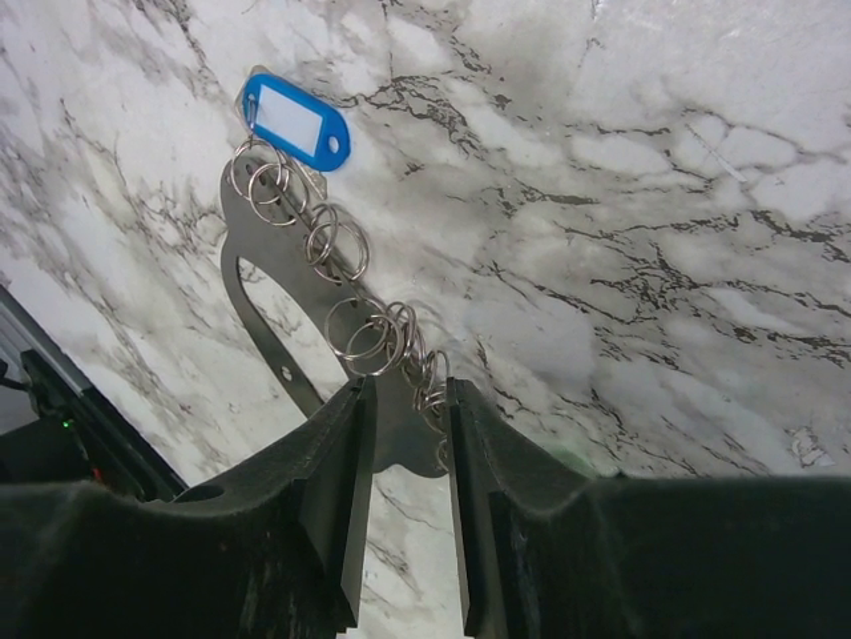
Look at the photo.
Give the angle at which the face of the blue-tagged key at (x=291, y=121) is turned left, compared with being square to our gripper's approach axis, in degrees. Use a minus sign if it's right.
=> 36
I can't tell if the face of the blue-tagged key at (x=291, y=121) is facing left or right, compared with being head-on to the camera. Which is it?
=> Left
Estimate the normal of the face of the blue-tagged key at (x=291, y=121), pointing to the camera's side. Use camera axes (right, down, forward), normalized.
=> x=-0.55, y=0.31, z=-0.78
